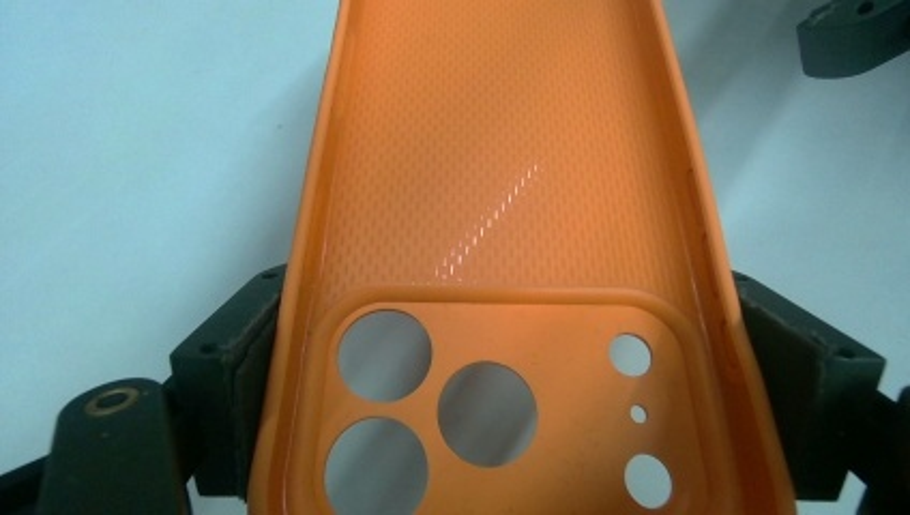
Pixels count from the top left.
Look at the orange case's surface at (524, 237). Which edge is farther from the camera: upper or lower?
upper
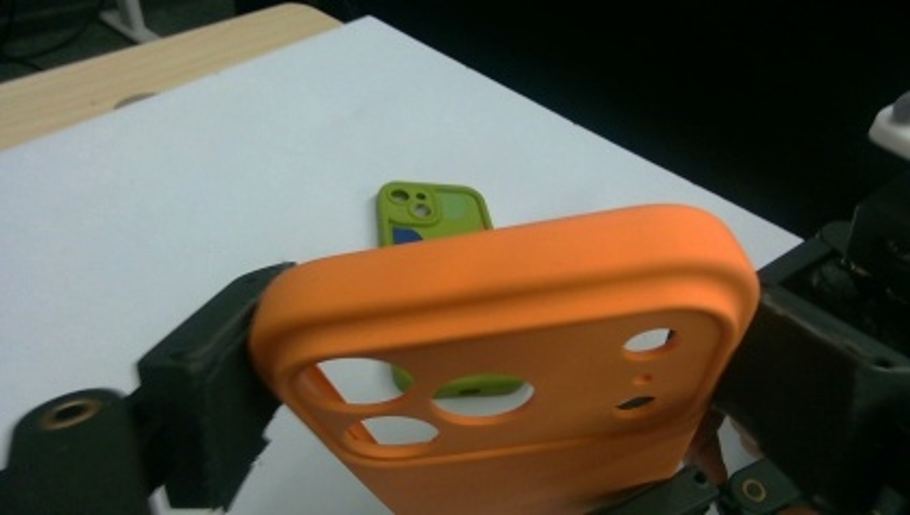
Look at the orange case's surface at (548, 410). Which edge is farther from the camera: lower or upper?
lower
